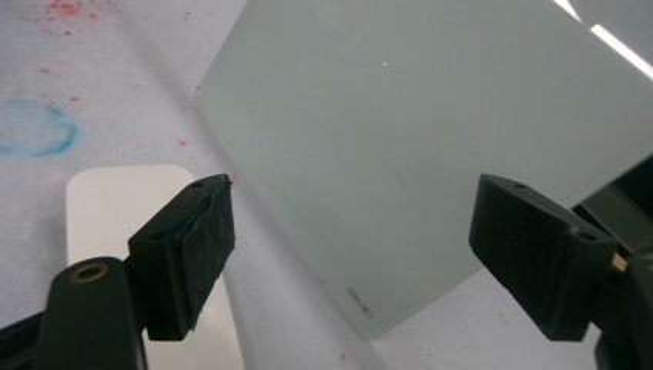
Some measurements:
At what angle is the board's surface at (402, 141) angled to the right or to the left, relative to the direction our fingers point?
To the left by 32°
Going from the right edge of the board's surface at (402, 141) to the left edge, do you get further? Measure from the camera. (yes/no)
Yes
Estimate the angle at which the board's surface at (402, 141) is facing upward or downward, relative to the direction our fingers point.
Upward by 9°
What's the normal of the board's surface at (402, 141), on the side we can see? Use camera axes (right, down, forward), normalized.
(-0.52, 0.13, -0.85)
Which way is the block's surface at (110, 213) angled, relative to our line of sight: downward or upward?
Upward
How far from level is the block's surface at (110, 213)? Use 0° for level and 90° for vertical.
4°
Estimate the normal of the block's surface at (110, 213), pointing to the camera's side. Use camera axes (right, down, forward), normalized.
(0.34, -0.58, -0.74)
